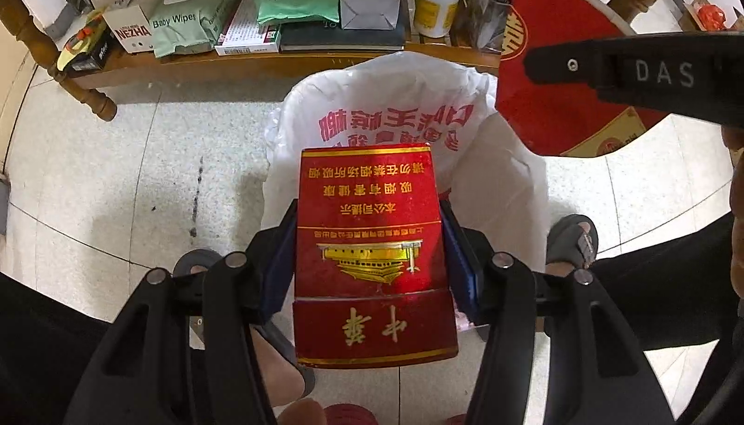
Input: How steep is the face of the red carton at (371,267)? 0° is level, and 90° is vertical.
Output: 12°
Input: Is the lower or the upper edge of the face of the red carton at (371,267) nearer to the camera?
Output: The lower edge
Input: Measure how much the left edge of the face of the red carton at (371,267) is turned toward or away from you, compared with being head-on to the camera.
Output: 0°
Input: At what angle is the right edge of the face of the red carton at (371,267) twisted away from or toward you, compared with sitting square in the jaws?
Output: 2° toward me
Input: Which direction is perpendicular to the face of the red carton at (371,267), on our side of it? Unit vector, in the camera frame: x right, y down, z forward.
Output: x=-0.01, y=-0.35, z=-0.94
